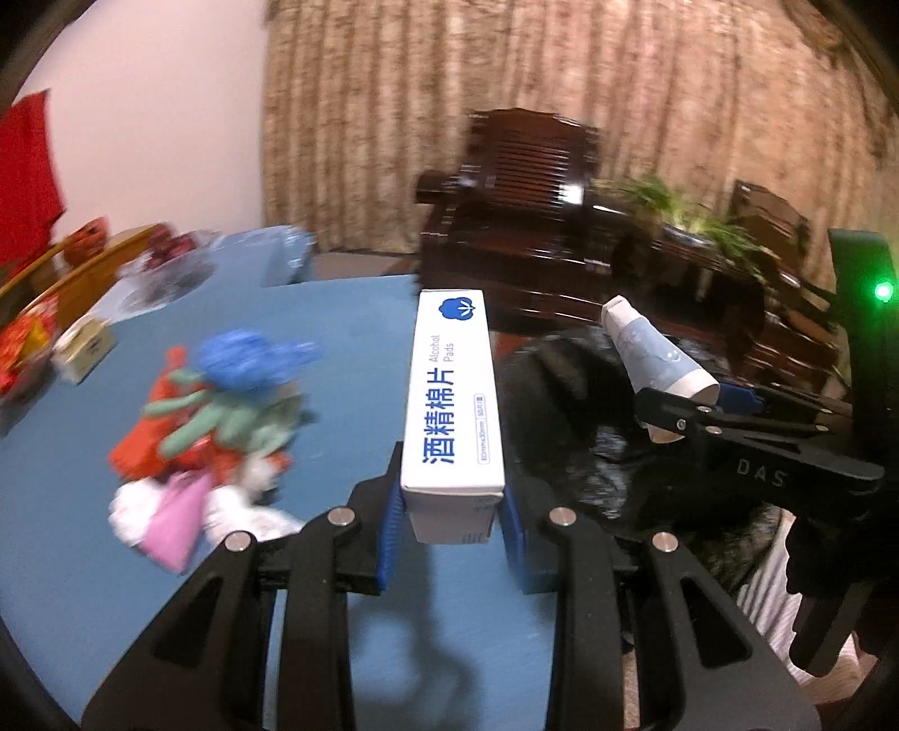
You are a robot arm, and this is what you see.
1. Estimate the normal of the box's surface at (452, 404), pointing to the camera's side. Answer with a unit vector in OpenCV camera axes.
[-0.02, -0.73, -0.68]
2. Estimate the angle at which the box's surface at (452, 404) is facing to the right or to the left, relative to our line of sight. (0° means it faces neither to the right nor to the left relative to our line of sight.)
1 degree left.
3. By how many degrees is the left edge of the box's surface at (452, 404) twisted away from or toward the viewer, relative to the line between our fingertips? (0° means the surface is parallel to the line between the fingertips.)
2 degrees away.
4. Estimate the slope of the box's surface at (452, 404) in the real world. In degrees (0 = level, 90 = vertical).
8 degrees.
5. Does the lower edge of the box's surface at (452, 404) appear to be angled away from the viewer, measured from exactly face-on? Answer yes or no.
No.
